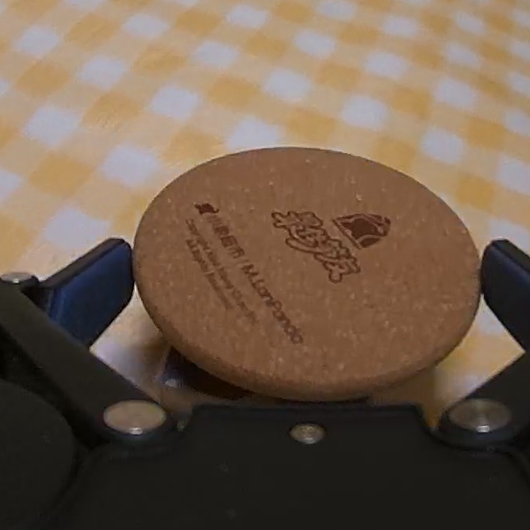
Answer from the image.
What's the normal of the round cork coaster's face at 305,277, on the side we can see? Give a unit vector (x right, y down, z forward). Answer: (0.02, -0.63, -0.77)
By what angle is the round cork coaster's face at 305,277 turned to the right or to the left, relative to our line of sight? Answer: 5 degrees right.
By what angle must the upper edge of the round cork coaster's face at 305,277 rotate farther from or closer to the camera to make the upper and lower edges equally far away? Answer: Turn it 38 degrees closer to the camera.
